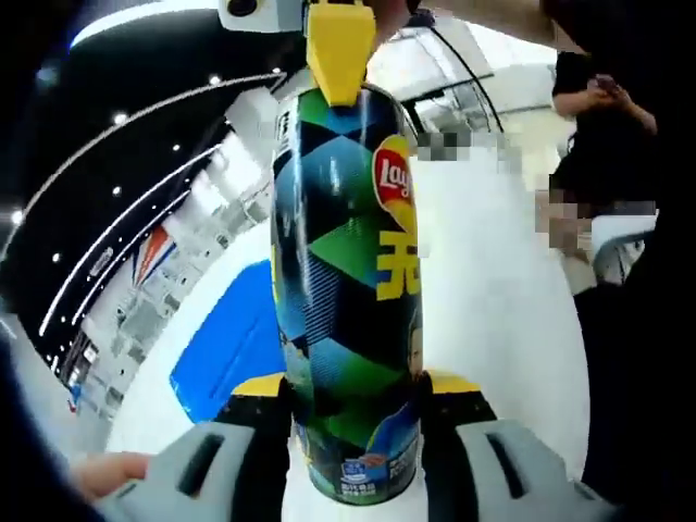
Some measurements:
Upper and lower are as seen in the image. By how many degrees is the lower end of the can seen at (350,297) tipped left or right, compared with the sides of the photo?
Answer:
right by 4 degrees
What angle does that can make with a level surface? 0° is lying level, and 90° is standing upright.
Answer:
47 degrees
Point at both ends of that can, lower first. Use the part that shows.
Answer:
(368,504) and (336,86)
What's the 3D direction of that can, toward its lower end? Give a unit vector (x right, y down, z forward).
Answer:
(0.07, 1.00, -0.03)
